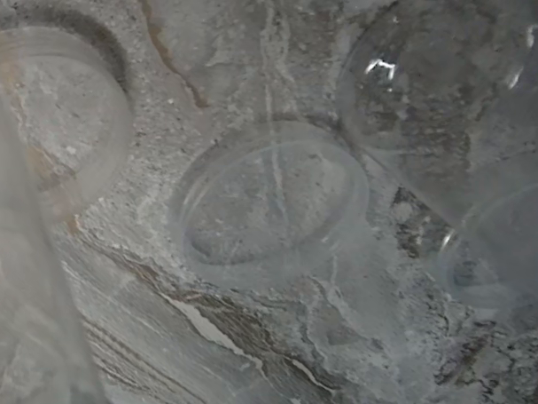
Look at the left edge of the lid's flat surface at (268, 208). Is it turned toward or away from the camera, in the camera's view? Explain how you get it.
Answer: Normal (right, down, forward): (0.48, 0.61, -0.63)
Result: toward the camera
